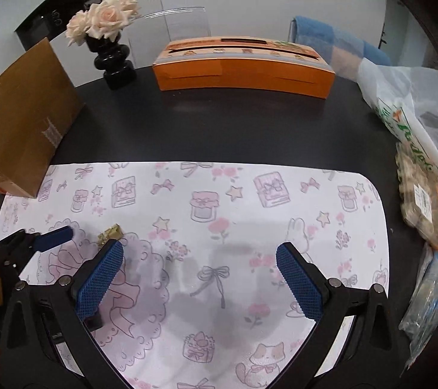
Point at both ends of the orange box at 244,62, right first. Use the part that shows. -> 334,77 and 152,69
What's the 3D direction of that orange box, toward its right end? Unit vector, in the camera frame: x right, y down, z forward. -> [1.00, 0.06, -0.07]
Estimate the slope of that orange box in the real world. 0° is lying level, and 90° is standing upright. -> 0 degrees
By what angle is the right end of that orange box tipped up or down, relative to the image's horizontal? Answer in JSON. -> {"direction": "down", "degrees": 3}
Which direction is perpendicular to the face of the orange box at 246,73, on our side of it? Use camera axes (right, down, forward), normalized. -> [-0.08, 0.91, -0.41]
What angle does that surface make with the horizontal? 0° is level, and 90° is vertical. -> 89 degrees
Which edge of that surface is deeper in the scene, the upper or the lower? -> The lower edge
